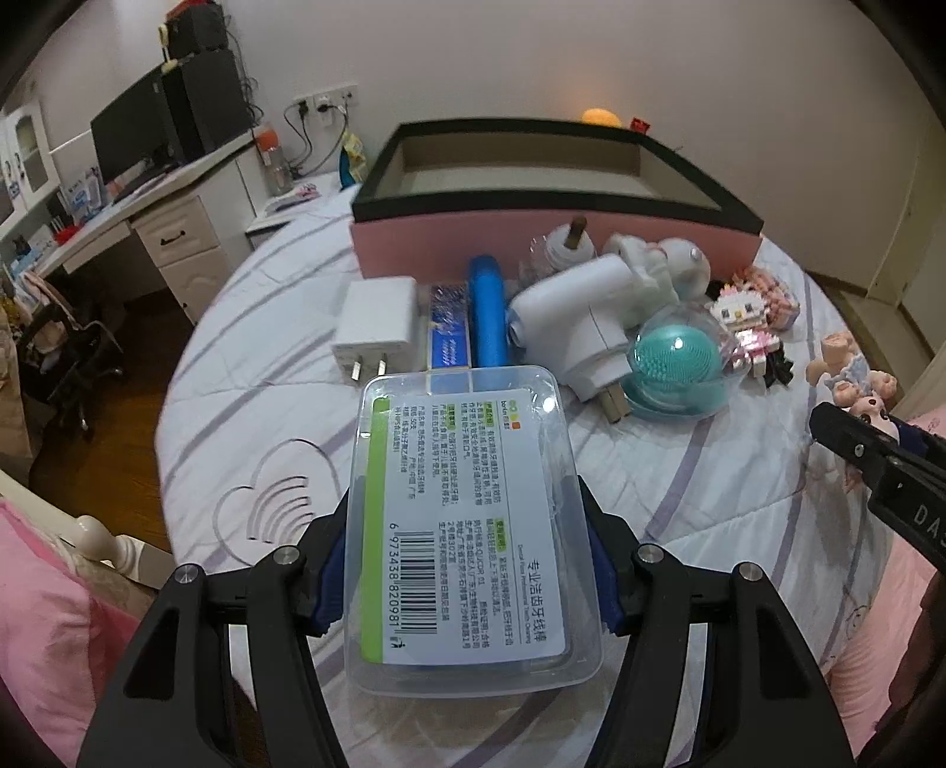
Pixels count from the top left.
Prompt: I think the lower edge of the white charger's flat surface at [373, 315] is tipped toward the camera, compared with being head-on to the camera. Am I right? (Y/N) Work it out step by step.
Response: Normal (right, down, forward): [-0.02, -0.60, -0.80]
Result: Y

